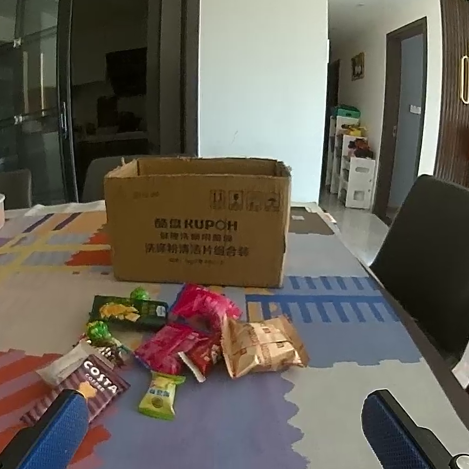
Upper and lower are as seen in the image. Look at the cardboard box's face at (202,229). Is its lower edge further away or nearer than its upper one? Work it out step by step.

Normal (right, down, forward): (-0.05, 0.38, -0.92)
Result: Further away

